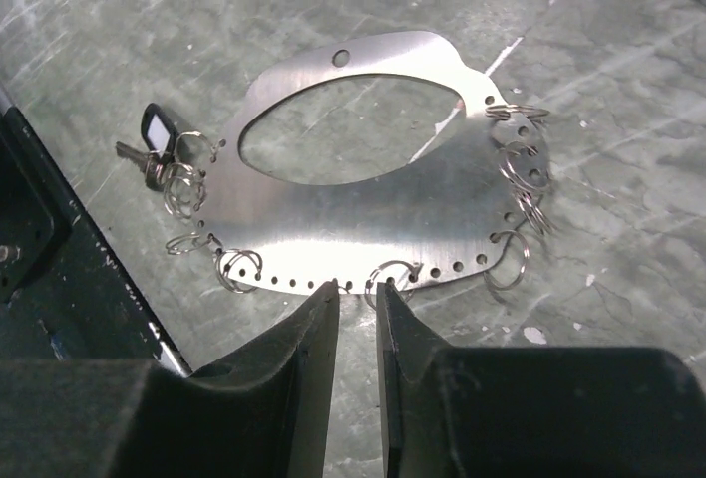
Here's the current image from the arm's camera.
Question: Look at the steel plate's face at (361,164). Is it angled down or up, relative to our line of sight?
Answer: up

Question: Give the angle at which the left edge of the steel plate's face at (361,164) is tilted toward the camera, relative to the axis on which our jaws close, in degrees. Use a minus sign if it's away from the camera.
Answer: -22

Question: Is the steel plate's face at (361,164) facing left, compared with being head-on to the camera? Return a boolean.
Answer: true

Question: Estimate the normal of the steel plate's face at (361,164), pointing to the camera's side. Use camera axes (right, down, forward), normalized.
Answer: [-0.42, -0.10, -0.90]

